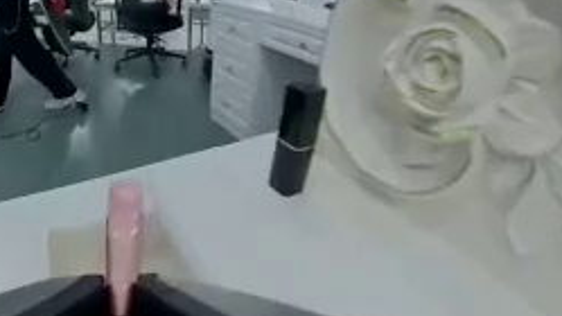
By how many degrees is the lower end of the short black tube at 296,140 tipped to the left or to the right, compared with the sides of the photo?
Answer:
14° left
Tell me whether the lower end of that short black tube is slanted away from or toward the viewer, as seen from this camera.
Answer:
away
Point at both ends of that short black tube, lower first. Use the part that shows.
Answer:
281,194 and 309,84
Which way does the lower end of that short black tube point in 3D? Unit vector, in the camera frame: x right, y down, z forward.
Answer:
[-0.21, 0.84, 0.50]
